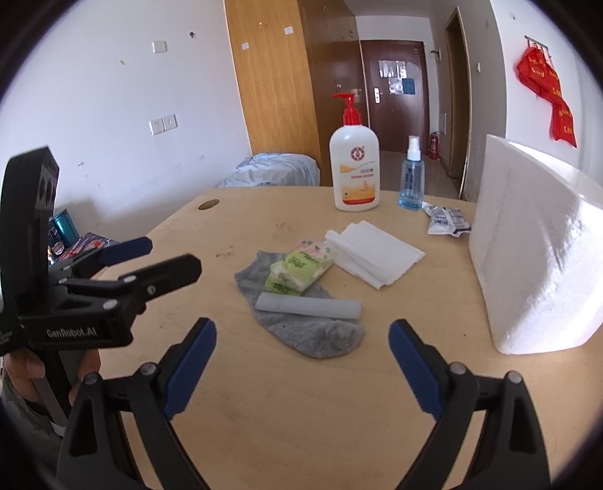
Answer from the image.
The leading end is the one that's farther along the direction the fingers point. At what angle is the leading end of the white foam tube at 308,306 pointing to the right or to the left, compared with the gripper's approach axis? 73 deg to the left
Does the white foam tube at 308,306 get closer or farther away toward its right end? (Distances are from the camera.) closer
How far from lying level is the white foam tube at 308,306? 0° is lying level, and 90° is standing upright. 0 deg
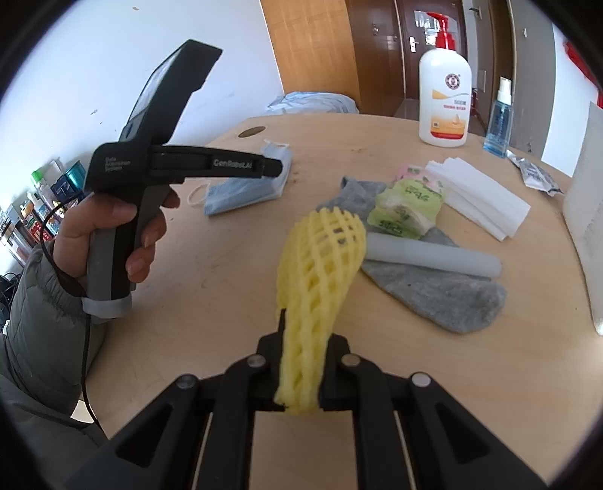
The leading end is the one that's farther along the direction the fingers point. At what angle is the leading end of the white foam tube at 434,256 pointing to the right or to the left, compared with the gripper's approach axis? 67 deg to the left
